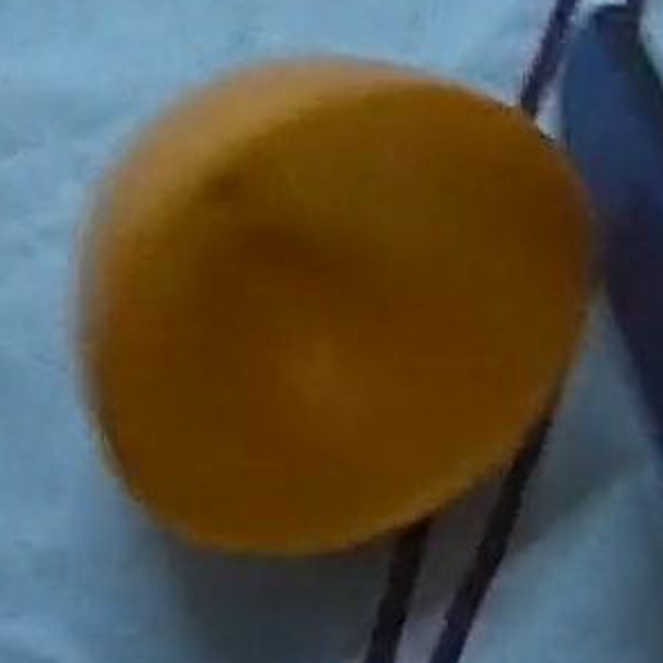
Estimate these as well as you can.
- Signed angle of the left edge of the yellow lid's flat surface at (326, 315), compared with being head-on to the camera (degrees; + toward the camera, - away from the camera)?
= 20
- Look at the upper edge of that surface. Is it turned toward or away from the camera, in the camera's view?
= toward
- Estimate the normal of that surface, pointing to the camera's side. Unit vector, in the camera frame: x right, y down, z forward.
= [0.31, 0.44, -0.84]
